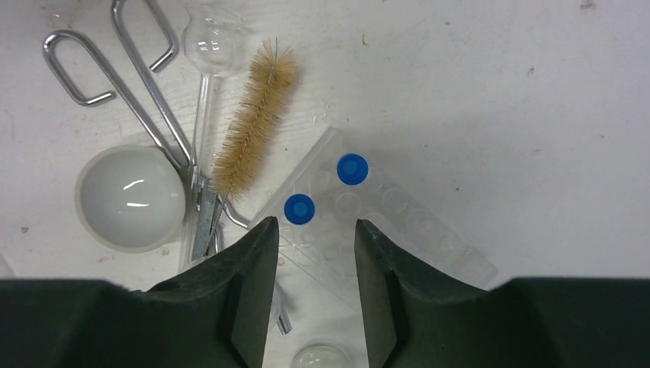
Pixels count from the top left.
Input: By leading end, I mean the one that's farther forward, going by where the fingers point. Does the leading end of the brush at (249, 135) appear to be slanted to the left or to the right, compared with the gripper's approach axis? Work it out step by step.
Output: Ends: upper (284, 43); lower (215, 224)
Axis, lower to upper (right, down, forward): x=0.35, y=-0.94, z=0.01
Fingers: x=-0.01, y=-0.77, z=0.64
Result: Right
